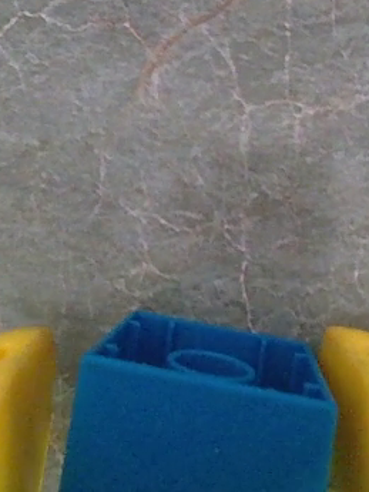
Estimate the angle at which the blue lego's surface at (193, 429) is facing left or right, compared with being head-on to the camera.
4 deg left

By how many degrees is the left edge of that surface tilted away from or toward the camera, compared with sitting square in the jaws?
4 deg away

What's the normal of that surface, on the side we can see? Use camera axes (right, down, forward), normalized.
(-0.08, 0.06, -1.00)

